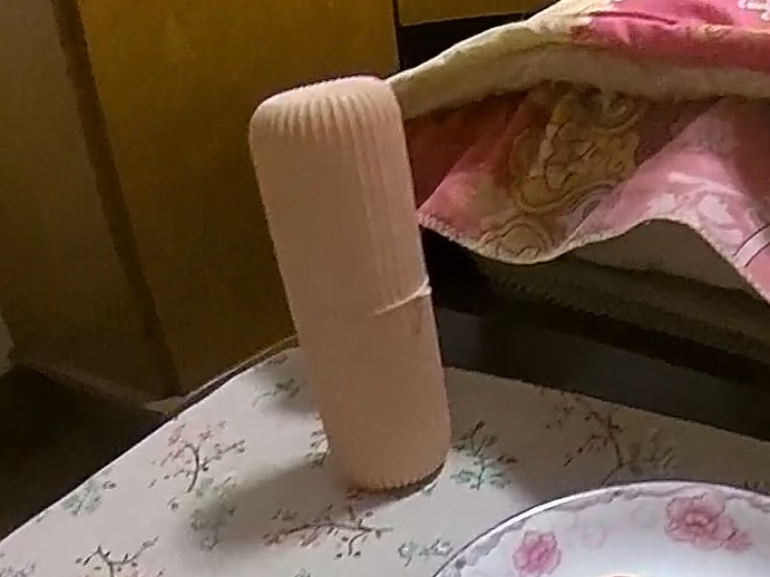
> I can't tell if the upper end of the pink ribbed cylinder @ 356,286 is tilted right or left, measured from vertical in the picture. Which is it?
Left.
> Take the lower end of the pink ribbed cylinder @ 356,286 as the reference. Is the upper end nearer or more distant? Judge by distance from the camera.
Nearer.
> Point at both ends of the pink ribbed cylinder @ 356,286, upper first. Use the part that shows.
316,82 and 400,493
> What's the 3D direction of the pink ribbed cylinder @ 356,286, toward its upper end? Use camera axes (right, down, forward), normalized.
x=-0.18, y=-0.91, z=-0.37
